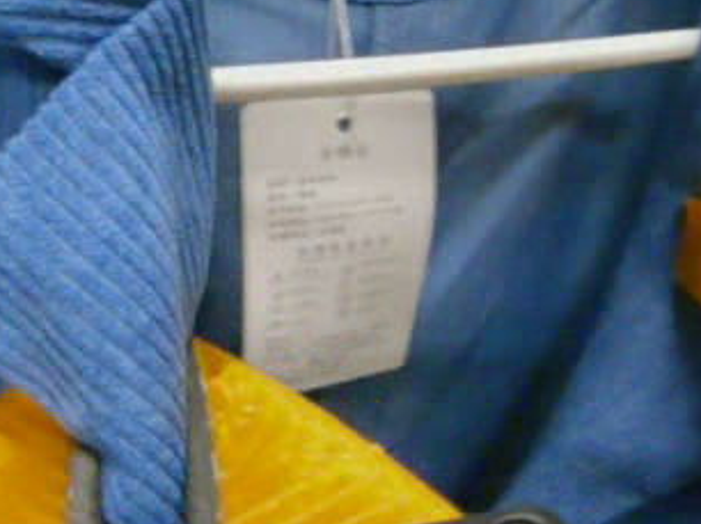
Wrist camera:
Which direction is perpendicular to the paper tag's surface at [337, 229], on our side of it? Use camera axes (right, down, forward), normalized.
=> (0.32, 0.37, -0.87)
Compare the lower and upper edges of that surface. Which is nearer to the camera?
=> the upper edge
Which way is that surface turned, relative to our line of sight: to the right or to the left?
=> to the right
